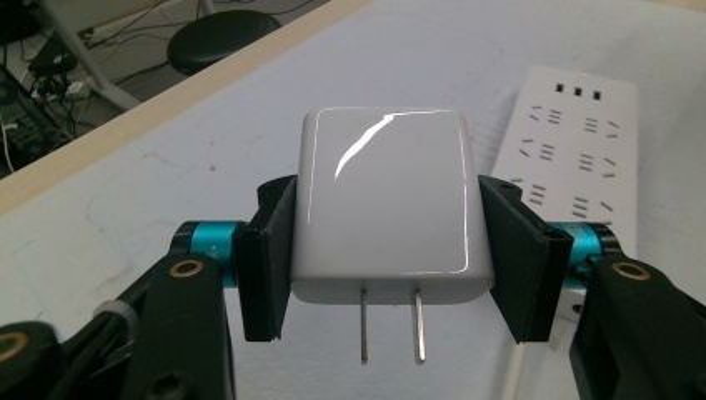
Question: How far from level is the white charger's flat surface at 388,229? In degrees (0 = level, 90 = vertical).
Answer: 18 degrees

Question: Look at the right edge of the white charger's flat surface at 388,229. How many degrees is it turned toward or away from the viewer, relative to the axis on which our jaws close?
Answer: 4 degrees toward

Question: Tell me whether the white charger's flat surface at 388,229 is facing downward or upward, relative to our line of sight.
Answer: up

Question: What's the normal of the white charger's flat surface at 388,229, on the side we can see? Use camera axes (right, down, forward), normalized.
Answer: x=-0.07, y=-0.37, z=-0.92

